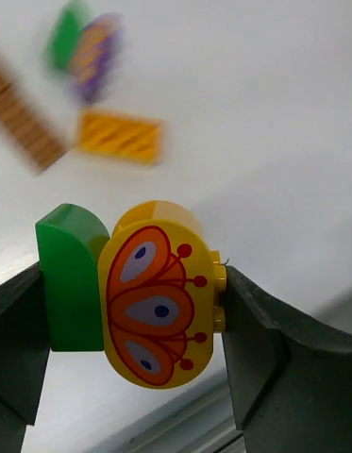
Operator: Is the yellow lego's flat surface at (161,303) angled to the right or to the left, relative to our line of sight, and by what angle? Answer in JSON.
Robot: {"direction": "left", "degrees": 2}
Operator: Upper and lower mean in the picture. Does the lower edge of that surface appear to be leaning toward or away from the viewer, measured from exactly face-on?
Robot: Away.
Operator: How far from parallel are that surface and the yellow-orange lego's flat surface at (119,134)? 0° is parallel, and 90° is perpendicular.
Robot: 18 deg.
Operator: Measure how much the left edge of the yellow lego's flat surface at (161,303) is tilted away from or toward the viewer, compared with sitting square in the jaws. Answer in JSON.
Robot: {"direction": "away", "degrees": 3}
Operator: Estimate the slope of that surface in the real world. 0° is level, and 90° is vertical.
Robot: 24 deg.
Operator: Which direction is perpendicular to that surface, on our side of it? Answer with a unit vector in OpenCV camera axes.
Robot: (0.00, 0.20, -0.98)
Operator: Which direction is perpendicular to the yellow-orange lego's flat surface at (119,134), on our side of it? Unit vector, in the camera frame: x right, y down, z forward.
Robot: (0.24, 0.00, -0.97)
